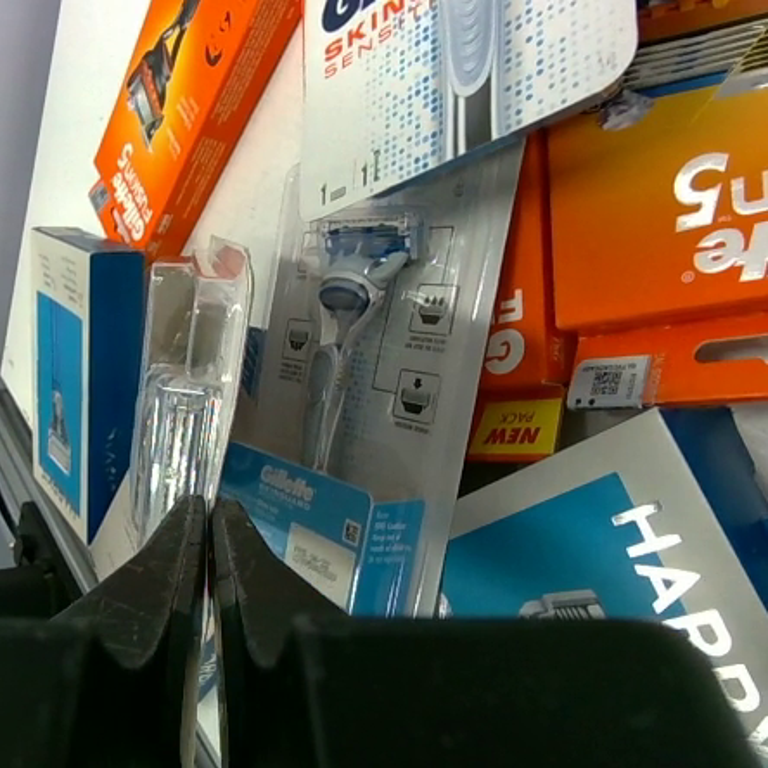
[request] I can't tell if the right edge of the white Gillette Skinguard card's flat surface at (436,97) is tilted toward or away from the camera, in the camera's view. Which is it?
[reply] Toward.
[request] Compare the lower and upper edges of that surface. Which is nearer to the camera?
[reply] Lower.
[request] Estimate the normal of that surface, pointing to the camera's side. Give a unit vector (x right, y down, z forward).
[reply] x=-0.66, y=-0.16, z=-0.73
